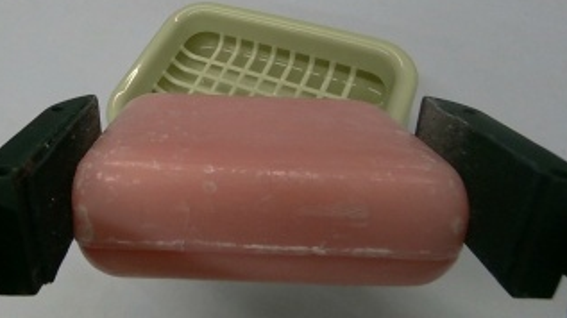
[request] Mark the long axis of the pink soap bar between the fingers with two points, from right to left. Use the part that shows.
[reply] x=468, y=212 and x=71, y=208
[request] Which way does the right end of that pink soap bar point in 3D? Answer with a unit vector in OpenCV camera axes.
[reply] (0.99, 0.00, 0.16)
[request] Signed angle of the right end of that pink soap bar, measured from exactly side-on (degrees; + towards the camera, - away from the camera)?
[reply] -8
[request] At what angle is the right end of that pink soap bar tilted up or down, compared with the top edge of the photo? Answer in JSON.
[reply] {"direction": "down", "degrees": 1}
